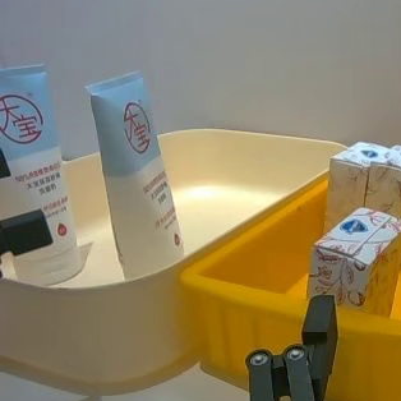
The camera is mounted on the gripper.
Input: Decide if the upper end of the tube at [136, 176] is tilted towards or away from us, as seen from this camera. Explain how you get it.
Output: Ends: upper [116, 74]; lower [155, 273]
Axis, lower to upper (right, down, forward): [-0.14, -0.96, -0.26]
Result: Towards.
